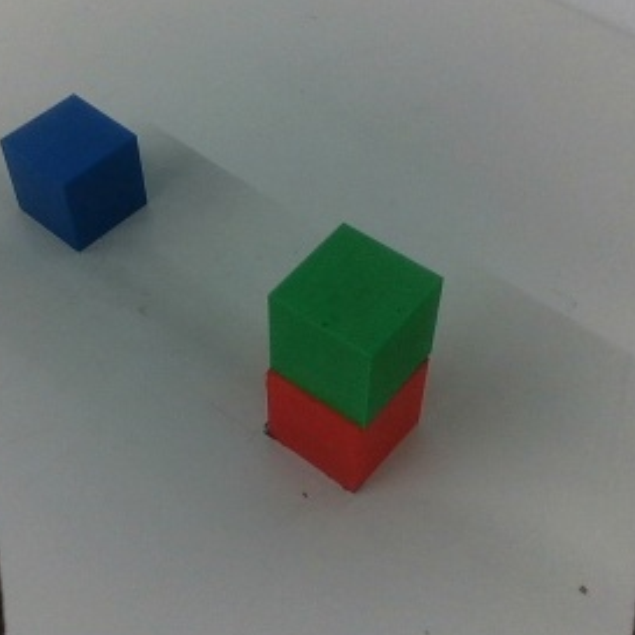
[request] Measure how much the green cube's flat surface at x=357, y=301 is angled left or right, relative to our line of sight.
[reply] 2° right
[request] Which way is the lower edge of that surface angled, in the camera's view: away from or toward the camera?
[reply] toward
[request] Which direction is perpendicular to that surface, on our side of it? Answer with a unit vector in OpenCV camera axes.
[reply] [0.00, -0.57, -0.82]
